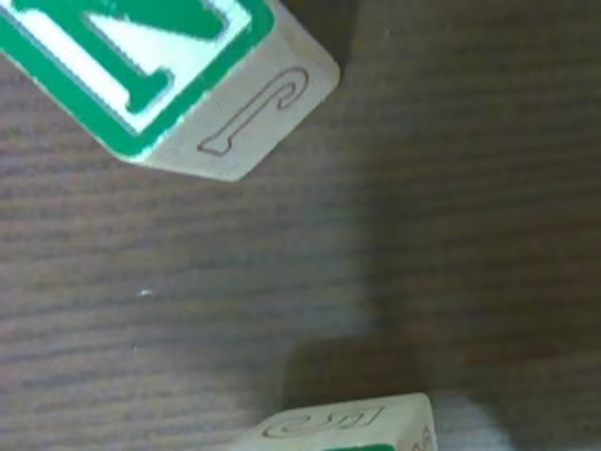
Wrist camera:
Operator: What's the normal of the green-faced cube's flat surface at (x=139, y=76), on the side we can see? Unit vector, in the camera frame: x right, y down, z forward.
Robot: (-0.31, 0.01, -0.95)
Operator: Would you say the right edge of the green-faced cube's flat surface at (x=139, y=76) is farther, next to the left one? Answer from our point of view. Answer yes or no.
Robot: no
